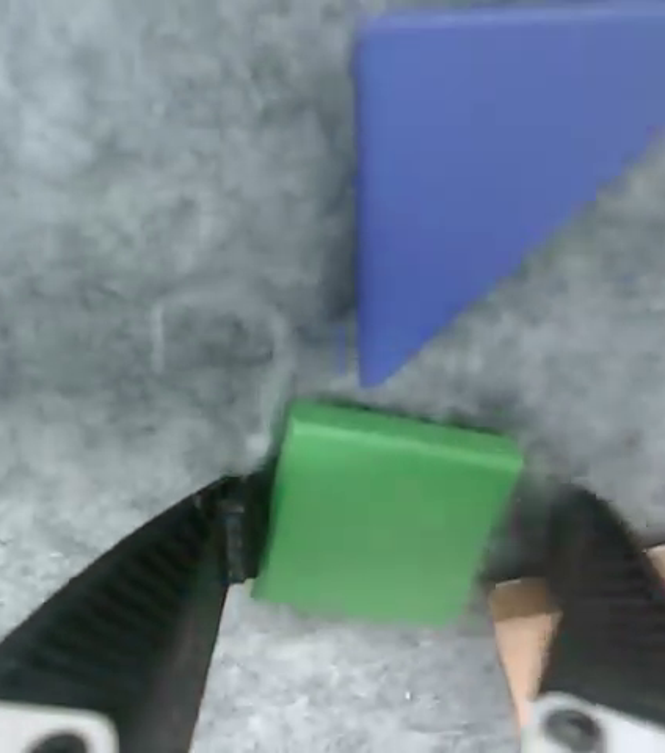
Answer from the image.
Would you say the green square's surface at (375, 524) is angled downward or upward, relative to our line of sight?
Downward.
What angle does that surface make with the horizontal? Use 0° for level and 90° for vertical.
2 degrees.
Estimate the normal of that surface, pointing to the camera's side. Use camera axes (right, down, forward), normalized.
[0.00, 0.45, -0.89]
